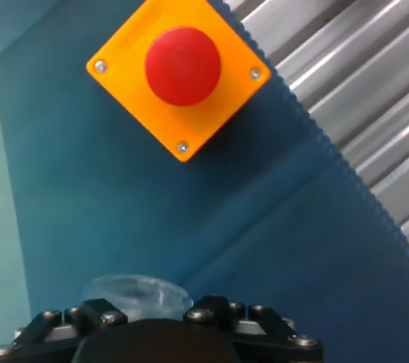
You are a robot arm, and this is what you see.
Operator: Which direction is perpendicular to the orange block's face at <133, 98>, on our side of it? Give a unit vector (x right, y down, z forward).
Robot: (0.15, 0.17, -0.97)
